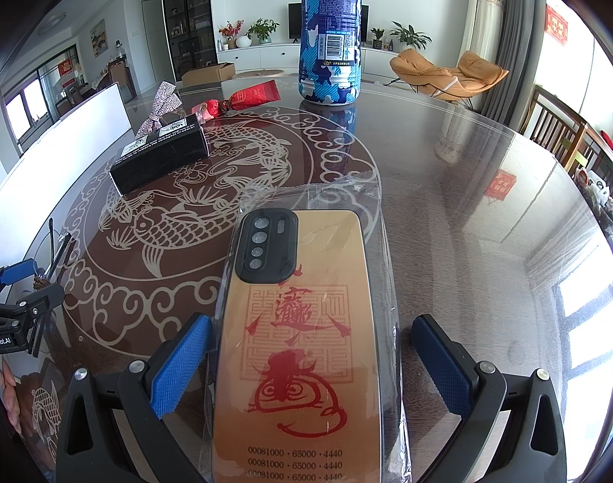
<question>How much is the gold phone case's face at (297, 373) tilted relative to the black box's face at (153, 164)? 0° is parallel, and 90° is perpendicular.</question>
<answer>89°</answer>
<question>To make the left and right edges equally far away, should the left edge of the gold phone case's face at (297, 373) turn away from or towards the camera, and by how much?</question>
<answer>Turn it 4° towards the camera</answer>
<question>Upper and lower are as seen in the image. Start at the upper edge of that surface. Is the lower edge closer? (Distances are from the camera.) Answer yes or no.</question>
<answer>Yes</answer>
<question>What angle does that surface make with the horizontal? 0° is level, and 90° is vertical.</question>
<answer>6°</answer>
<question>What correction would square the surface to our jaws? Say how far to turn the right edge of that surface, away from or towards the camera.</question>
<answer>Turn it 2° away from the camera</answer>
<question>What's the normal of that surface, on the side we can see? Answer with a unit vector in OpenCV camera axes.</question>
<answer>(-0.03, -0.68, -0.73)</answer>
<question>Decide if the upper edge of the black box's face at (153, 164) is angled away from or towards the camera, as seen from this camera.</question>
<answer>Towards the camera</answer>
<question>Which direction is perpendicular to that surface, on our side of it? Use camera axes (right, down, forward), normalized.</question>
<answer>(0.49, 0.63, -0.60)</answer>
